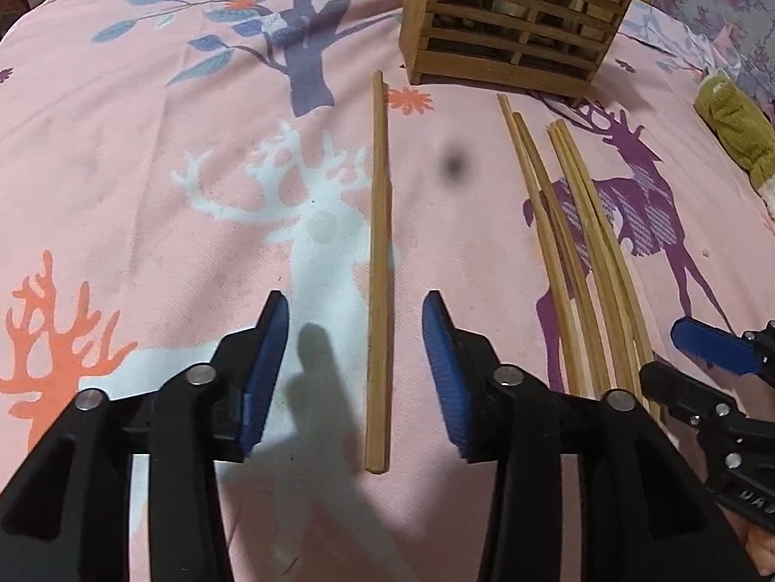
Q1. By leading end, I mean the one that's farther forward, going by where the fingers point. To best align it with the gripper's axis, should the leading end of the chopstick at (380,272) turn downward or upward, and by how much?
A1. Turn it down by 37°.

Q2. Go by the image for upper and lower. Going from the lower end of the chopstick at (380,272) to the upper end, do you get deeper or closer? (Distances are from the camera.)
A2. Deeper.

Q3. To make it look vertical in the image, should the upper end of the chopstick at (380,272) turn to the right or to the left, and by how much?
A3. 0°.

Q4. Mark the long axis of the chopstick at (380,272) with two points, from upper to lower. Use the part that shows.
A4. (379,70) and (376,473)

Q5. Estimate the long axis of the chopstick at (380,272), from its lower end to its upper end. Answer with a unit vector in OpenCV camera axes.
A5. x=0.00, y=-0.91, z=0.42

